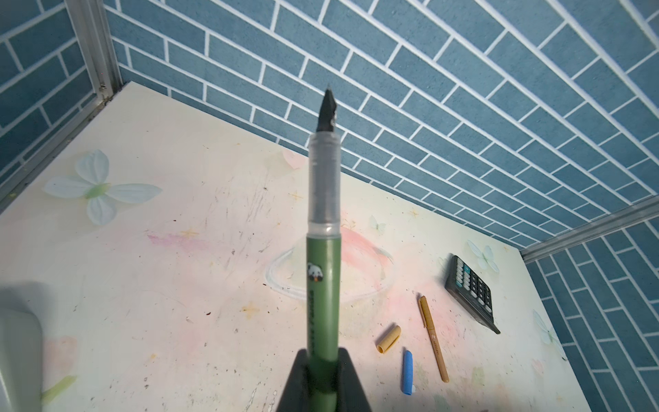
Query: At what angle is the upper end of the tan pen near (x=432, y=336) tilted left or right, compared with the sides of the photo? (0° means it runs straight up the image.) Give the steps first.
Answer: Ends: upper (x=420, y=296); lower (x=446, y=382)
Result: 17° left
